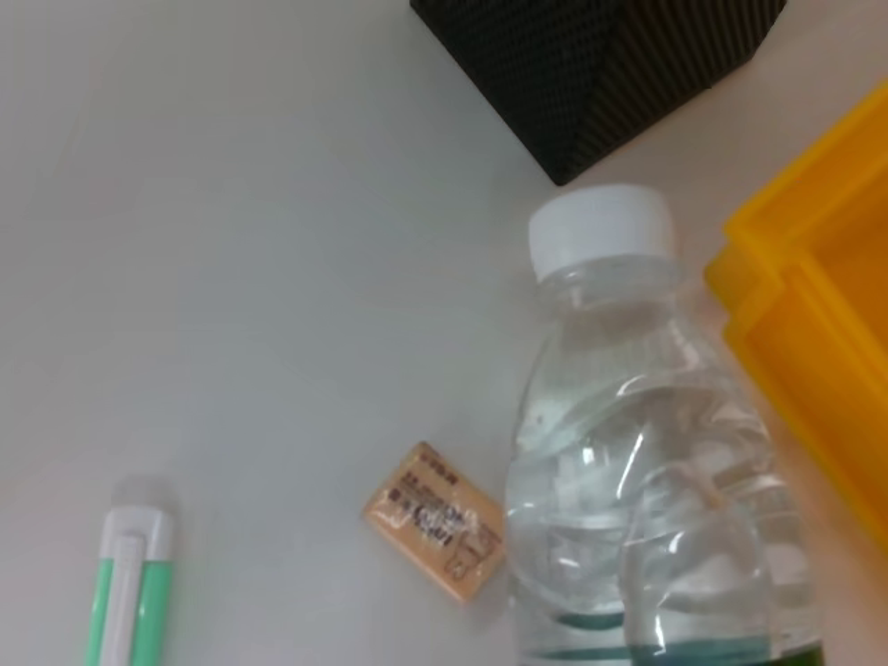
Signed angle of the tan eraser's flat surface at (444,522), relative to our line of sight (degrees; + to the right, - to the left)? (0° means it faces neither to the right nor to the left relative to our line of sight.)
1
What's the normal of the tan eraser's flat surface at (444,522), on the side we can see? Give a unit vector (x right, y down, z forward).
[0.01, -0.14, -0.99]
